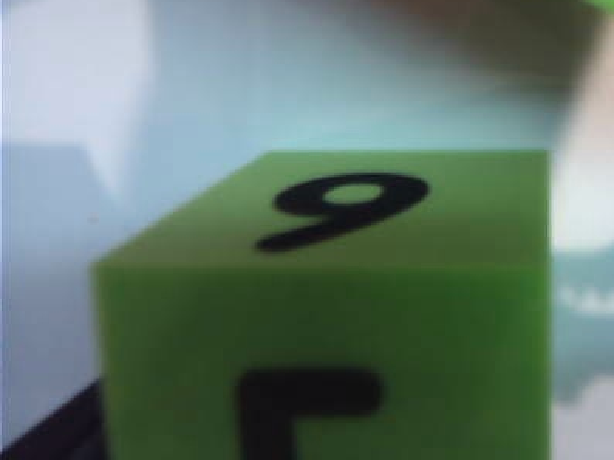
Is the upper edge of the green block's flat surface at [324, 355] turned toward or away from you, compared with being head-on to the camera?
toward
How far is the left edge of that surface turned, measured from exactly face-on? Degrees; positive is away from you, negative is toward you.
17
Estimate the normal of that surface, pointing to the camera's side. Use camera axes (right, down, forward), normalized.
[-0.30, 0.30, -0.91]
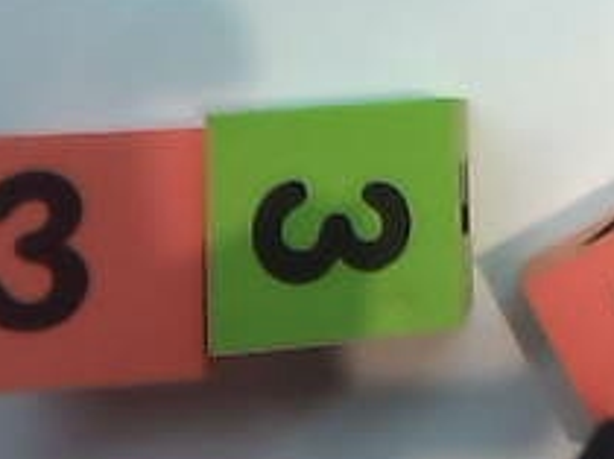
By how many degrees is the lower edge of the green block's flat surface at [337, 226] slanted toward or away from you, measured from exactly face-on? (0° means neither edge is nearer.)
away by 4 degrees
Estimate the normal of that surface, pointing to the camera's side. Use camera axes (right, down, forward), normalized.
[-0.14, 0.07, -0.99]
